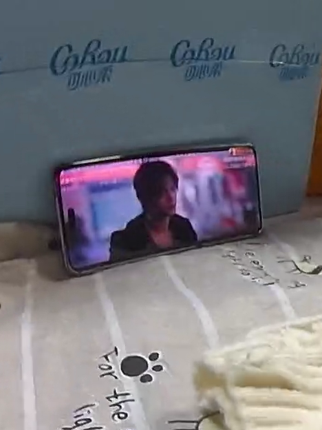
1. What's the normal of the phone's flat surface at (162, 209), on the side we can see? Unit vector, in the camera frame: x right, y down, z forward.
[0.39, -0.07, -0.92]
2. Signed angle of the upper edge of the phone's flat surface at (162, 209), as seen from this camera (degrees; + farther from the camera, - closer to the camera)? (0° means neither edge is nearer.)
5
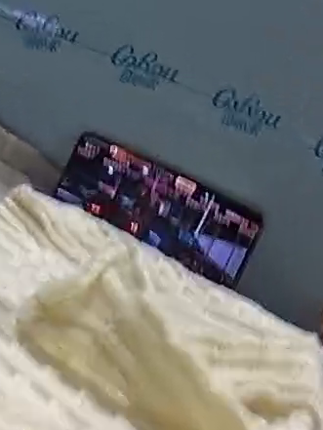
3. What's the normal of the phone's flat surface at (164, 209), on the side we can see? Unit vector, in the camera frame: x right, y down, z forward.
[-0.03, -0.24, -0.97]
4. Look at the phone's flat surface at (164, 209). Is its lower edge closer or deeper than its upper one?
Closer
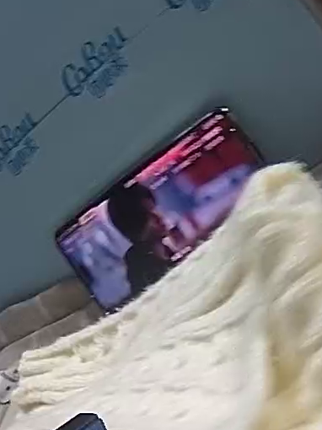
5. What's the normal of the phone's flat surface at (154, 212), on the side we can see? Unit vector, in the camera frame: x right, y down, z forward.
[-0.44, 0.19, -0.88]
